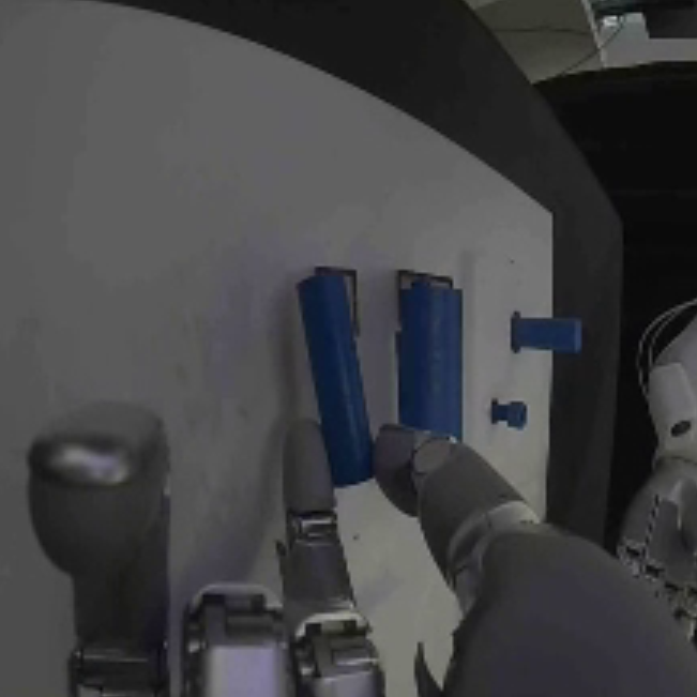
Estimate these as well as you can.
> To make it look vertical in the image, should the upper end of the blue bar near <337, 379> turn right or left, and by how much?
turn it right by 9°
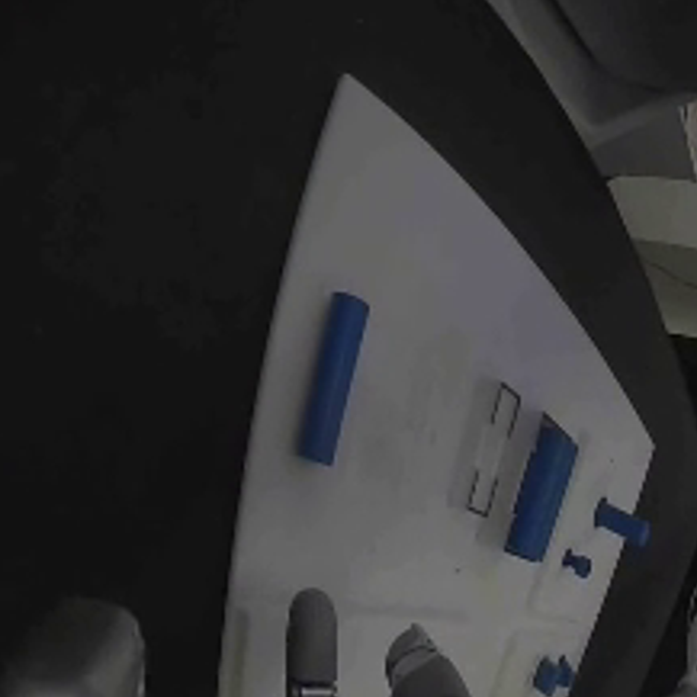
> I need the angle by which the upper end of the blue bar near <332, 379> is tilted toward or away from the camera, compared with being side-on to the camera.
away by 7°
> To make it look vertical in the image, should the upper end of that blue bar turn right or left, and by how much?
turn it left by 13°
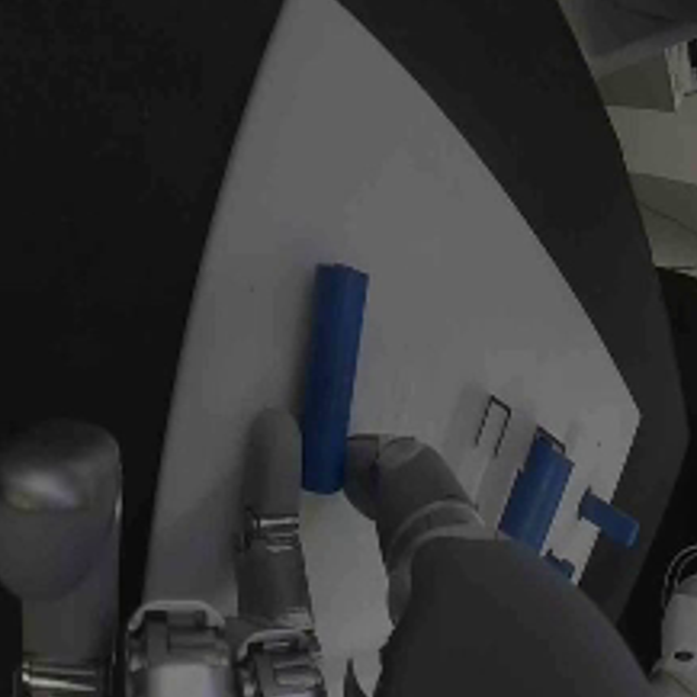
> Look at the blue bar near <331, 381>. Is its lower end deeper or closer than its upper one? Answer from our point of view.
deeper
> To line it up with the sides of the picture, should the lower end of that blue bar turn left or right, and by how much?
turn it right by 6°
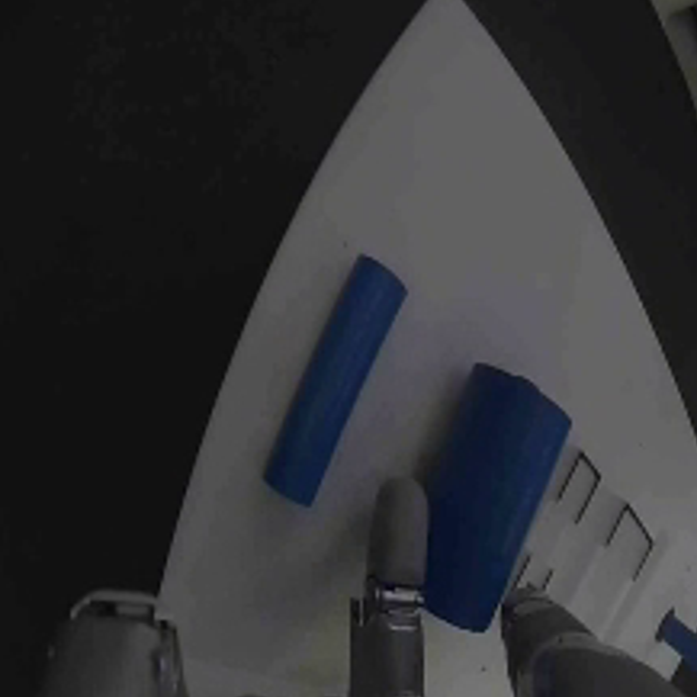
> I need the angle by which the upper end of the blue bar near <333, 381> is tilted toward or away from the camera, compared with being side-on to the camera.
away by 2°
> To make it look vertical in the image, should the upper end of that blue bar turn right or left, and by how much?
turn it left by 23°
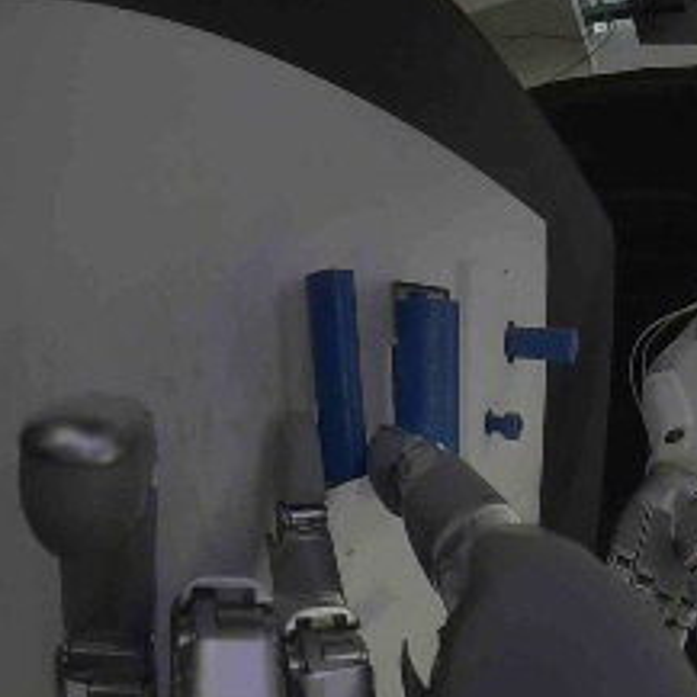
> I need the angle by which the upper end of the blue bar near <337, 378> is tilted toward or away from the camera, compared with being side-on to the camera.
toward by 8°
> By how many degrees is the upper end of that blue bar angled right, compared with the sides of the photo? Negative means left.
-5
